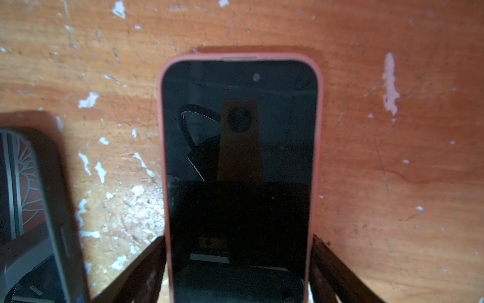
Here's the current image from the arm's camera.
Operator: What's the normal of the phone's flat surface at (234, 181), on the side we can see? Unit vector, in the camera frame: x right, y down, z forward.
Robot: (0.00, 0.13, -0.99)
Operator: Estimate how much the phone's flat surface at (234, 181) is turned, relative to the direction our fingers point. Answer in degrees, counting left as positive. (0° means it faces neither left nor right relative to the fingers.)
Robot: 2
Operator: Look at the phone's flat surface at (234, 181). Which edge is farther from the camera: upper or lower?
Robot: Lower
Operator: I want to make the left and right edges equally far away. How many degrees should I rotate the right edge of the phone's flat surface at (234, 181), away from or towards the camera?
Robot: Turn it 2° away from the camera
